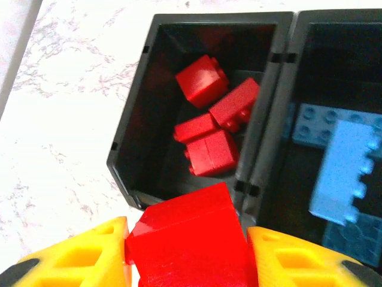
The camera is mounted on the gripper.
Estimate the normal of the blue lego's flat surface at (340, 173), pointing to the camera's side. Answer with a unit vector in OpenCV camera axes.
x=-0.39, y=-0.17, z=-0.90
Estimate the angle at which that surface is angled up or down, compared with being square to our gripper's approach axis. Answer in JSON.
{"direction": "up", "degrees": 35}
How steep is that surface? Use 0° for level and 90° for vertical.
2°.
